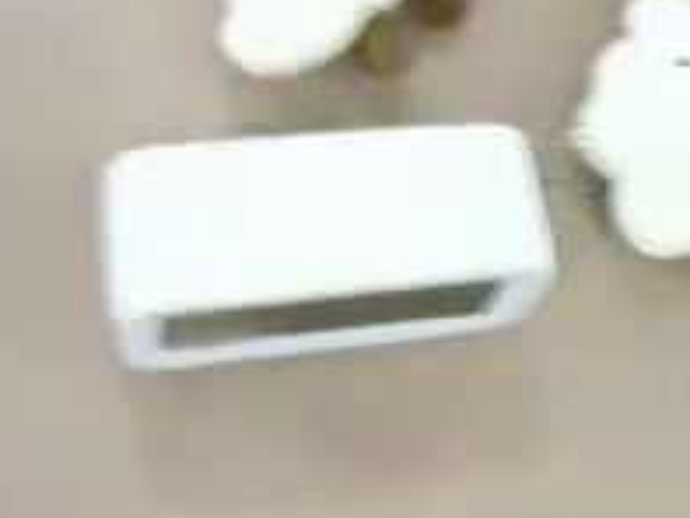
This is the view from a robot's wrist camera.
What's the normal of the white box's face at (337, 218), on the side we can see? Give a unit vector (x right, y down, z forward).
(0.11, -0.33, -0.94)
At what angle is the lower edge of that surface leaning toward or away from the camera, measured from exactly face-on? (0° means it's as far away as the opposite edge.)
toward the camera by 21 deg
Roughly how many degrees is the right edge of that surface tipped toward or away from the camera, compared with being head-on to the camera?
away from the camera by 7 deg
